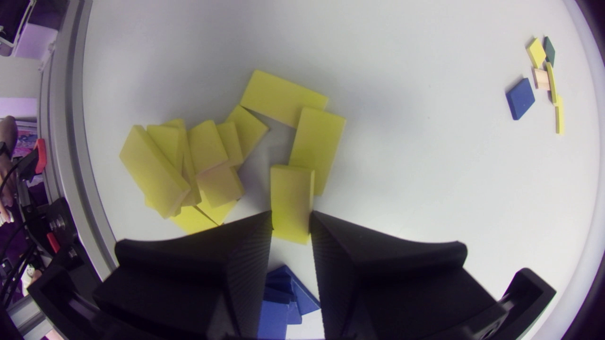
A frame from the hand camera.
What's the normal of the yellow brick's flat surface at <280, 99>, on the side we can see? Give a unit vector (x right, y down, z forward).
[-0.03, 0.16, -0.99]
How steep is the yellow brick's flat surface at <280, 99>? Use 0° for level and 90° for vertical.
2°
